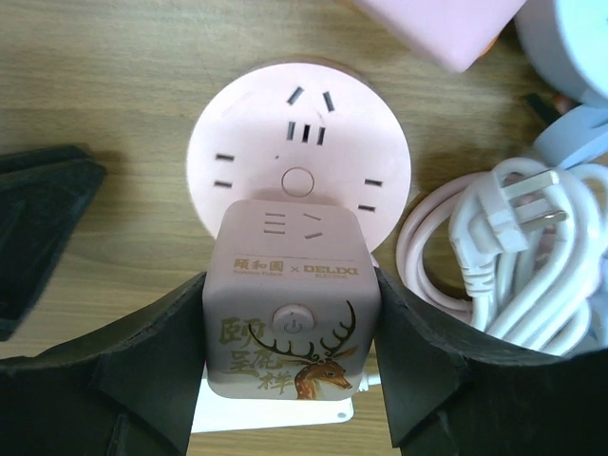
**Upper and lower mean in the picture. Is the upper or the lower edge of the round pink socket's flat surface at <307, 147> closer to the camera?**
upper

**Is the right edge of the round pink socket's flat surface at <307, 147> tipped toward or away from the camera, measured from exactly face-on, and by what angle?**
2 degrees toward

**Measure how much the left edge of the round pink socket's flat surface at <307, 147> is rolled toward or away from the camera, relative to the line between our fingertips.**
2 degrees away

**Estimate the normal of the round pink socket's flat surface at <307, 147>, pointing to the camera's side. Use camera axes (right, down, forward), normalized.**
[-0.04, 0.46, -0.89]

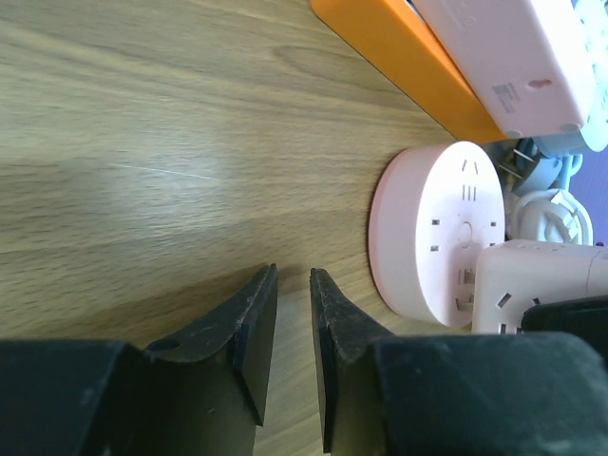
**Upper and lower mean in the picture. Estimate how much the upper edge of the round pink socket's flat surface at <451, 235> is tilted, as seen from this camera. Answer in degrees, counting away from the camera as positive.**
-4

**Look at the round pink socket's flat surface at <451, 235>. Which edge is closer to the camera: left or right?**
left

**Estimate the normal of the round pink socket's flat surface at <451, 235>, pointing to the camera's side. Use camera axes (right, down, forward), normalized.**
[0.63, 0.02, -0.77]

